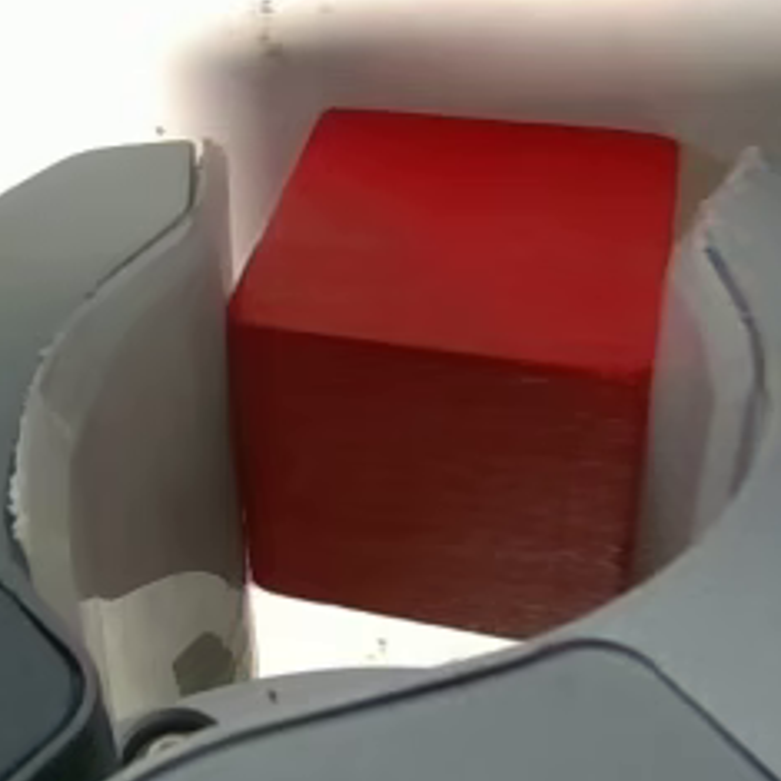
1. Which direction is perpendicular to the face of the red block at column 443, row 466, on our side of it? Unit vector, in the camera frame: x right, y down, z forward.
x=-0.22, y=0.57, z=-0.79
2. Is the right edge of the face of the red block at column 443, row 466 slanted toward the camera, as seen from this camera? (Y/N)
Y
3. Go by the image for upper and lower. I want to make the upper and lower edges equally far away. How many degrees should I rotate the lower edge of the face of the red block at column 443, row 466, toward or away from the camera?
turn it 39° toward the camera
